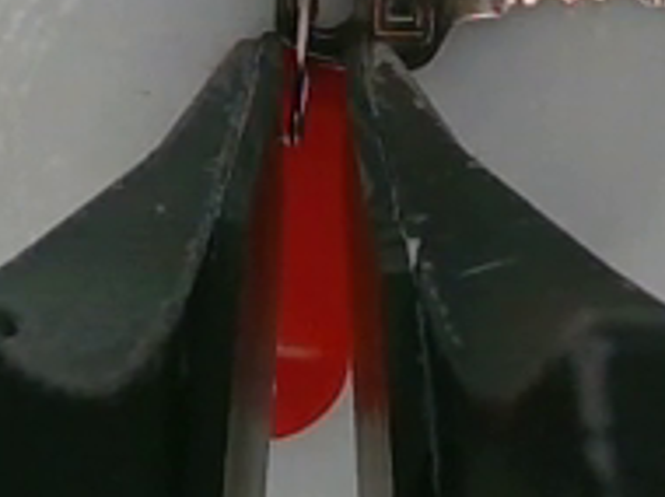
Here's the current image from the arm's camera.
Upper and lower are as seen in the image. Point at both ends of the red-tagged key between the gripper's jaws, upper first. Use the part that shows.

column 321, row 64 and column 308, row 437

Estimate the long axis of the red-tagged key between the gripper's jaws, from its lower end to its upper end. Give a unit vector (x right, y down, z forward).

[0.04, -0.92, -0.40]

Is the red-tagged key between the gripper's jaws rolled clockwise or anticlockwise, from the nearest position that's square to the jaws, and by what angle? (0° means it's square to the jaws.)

3° clockwise.

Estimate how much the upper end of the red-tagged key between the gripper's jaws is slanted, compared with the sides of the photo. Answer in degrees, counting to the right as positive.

2

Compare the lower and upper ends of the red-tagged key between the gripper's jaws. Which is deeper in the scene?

The lower end.

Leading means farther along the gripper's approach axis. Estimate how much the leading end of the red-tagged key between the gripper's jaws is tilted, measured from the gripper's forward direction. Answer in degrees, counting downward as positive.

-49

